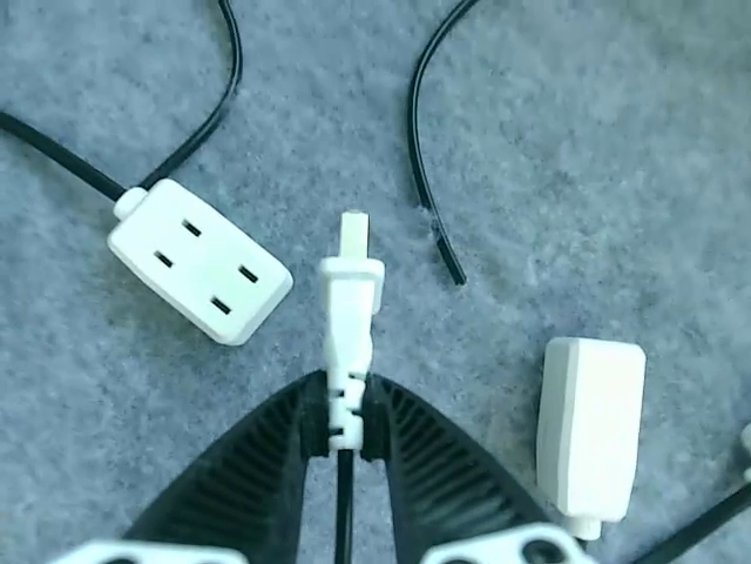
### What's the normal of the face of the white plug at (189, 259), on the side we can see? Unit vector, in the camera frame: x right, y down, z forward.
[0.04, -0.21, -0.98]

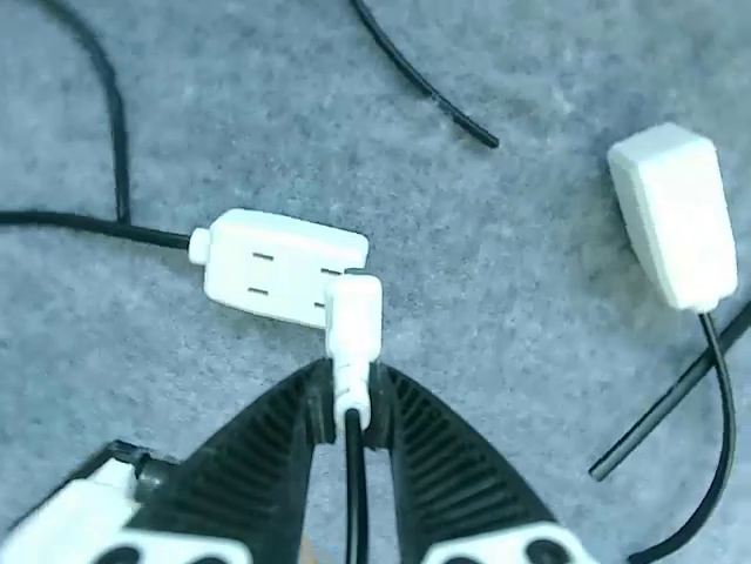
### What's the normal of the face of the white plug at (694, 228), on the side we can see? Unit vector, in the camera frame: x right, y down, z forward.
[-0.07, 0.41, -0.91]

